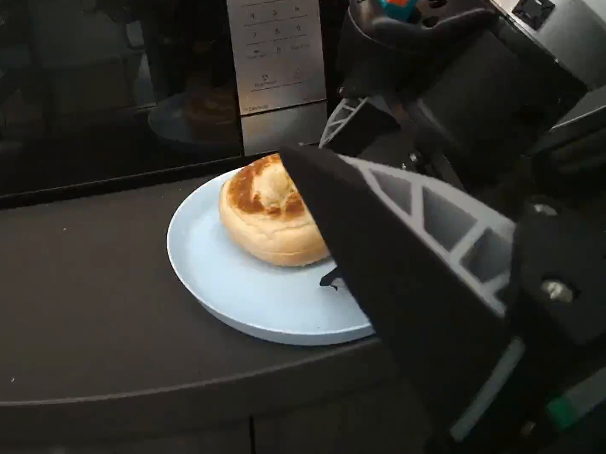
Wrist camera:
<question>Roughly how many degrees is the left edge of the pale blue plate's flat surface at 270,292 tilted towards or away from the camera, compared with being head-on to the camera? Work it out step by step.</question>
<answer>Normal (right, down, forward): x=0.01, y=-0.80, z=-0.61
Result: Away from the camera by 1 degree.</answer>
